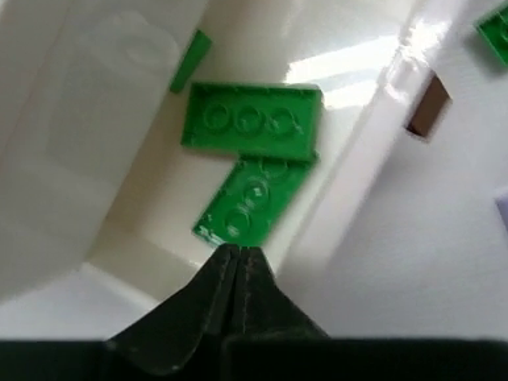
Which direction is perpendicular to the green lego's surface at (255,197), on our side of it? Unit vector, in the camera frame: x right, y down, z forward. (-0.20, -0.19, -0.96)
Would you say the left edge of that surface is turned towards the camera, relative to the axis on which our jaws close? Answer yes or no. no
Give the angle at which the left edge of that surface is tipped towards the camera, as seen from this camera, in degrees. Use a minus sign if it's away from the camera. -12
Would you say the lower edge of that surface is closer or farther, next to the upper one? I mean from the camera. closer
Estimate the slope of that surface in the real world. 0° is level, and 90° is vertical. 12°
